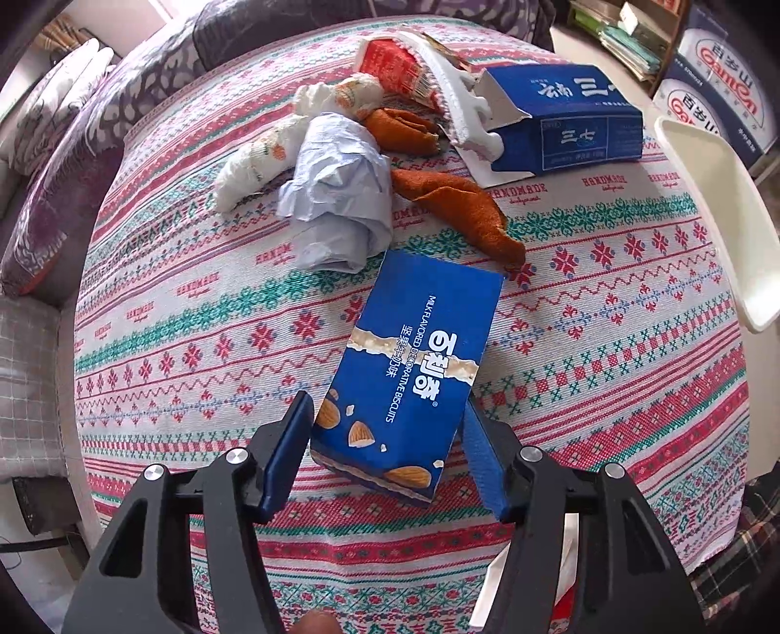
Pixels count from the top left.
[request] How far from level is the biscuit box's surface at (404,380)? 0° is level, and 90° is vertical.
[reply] 4°.
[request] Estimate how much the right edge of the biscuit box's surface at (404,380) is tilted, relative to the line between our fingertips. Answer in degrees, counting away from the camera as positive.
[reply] -13
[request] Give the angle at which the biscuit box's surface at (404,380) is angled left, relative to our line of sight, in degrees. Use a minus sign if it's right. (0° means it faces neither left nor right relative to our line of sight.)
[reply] 8
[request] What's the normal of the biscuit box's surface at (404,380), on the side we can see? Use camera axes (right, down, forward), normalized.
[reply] [-0.19, -0.27, -0.94]
